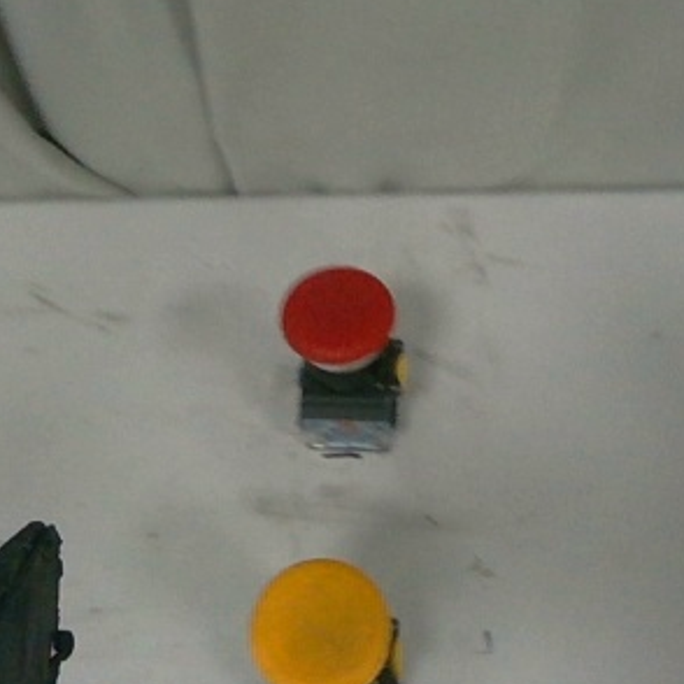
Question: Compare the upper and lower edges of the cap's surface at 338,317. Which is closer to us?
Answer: Lower.

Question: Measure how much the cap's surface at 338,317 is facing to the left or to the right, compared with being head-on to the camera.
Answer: Left by 7°.

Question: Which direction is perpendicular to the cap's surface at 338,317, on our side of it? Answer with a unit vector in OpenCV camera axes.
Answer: x=-0.10, y=-0.49, z=-0.87

